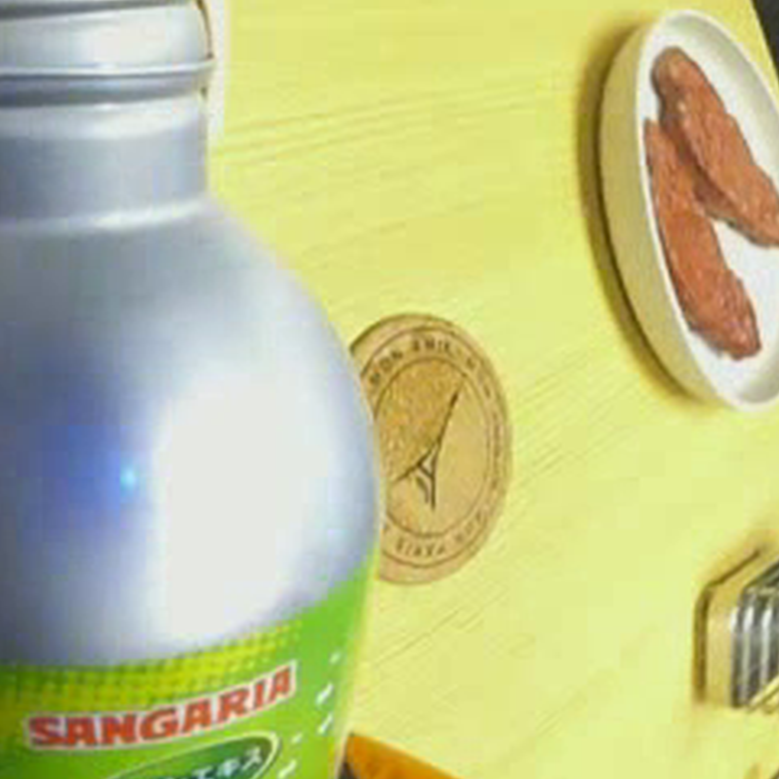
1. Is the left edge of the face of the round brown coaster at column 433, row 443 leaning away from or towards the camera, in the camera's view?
Towards.
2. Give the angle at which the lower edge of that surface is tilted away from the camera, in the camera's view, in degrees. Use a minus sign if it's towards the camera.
-4
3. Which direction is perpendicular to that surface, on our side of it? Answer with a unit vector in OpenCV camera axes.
[0.72, -0.09, -0.69]
